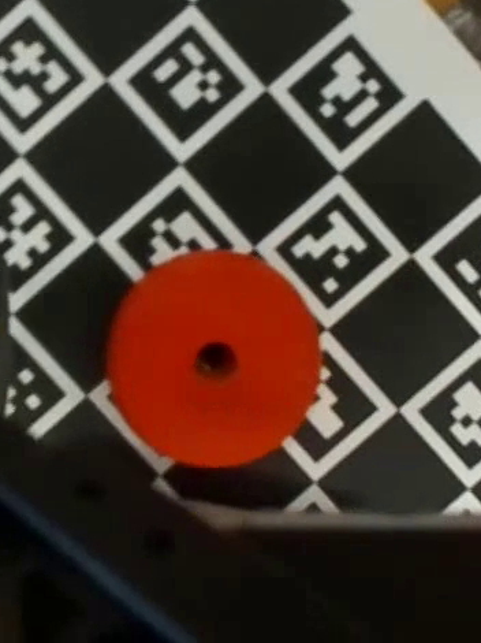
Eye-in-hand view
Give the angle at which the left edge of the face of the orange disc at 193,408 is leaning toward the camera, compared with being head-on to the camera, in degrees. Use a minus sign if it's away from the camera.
7

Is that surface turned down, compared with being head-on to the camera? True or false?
true

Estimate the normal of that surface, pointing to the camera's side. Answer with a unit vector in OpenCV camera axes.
(0.17, 0.19, -0.97)

